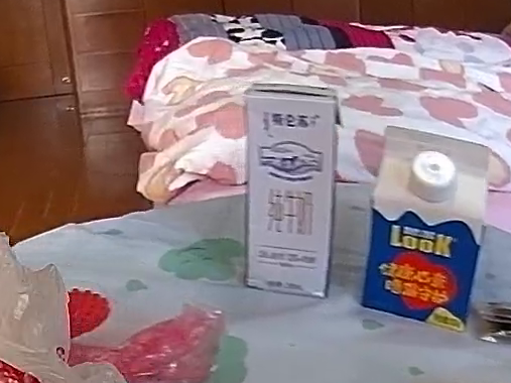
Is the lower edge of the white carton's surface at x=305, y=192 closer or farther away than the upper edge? Farther away
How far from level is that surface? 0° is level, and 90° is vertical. 90 deg
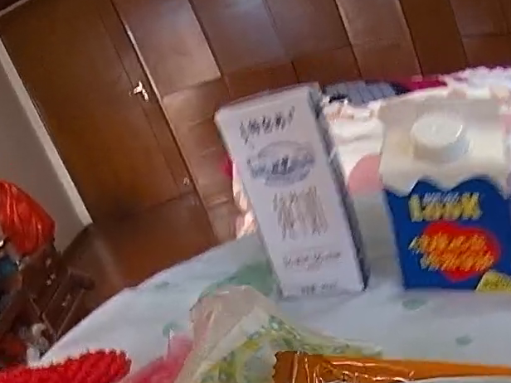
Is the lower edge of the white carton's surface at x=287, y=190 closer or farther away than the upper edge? Farther away
